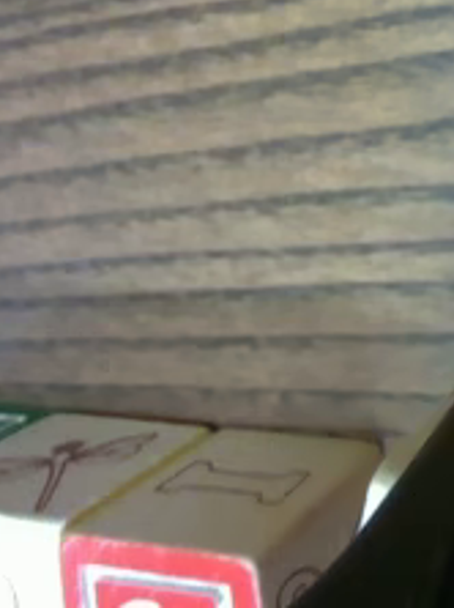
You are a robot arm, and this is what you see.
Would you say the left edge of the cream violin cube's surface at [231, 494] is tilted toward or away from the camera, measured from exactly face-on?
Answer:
Away
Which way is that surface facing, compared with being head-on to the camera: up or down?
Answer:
Up
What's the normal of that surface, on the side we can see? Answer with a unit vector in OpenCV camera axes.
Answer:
(-0.11, -0.95, -0.30)
